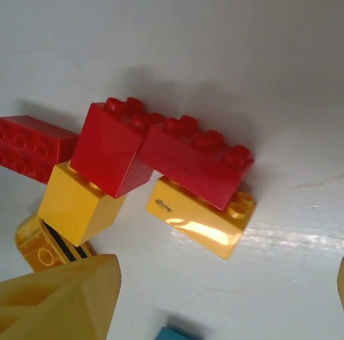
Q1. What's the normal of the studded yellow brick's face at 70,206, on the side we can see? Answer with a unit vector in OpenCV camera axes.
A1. (-0.45, 0.25, -0.86)

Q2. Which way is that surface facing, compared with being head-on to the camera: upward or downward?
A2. down

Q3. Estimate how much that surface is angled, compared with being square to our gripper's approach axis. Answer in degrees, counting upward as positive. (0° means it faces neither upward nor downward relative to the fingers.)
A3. 12

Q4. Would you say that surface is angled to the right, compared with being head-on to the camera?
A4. no

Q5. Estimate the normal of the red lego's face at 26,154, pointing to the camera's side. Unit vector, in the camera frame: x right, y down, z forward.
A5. (-0.43, 0.22, -0.87)

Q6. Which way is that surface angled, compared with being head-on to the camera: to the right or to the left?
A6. left

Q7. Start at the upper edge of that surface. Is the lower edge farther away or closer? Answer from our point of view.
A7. farther away

